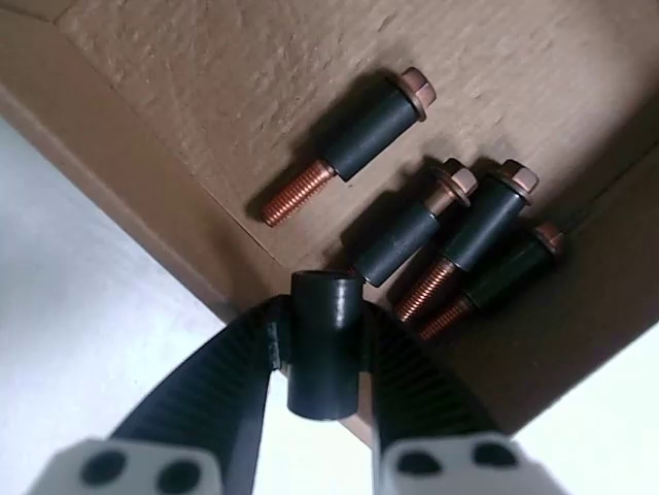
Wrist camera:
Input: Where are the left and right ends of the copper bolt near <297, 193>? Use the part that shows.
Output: <264, 221> and <329, 164>
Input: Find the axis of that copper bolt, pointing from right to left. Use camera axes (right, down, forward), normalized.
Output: x=-0.76, y=0.62, z=0.22
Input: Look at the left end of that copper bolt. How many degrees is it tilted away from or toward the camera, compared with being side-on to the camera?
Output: away from the camera by 12°
